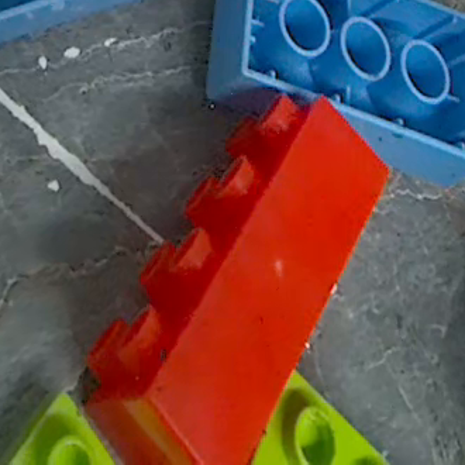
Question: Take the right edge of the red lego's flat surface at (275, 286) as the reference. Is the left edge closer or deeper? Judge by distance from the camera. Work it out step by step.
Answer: Normal (right, down, forward): x=0.45, y=-0.15, z=-0.88
Result: Closer.

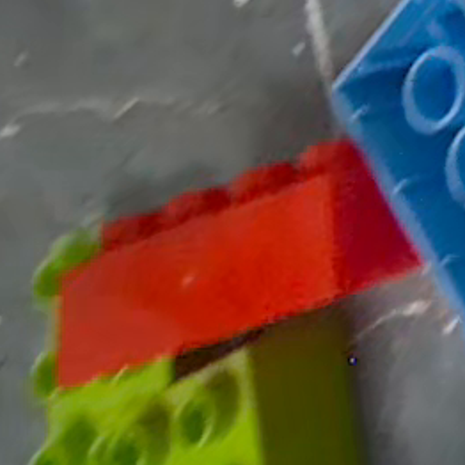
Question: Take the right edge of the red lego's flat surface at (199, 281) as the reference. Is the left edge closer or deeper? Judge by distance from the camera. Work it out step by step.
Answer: Normal (right, down, forward): x=-0.79, y=0.10, z=-0.61
Result: Deeper.

